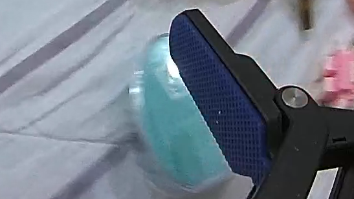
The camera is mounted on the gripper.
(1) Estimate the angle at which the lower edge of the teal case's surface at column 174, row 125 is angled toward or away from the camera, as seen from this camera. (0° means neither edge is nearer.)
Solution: Toward the camera by 11 deg
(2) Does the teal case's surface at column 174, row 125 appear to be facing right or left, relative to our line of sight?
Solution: Right
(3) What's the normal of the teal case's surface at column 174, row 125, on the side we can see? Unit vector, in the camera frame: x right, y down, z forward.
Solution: [0.21, -0.26, -0.94]
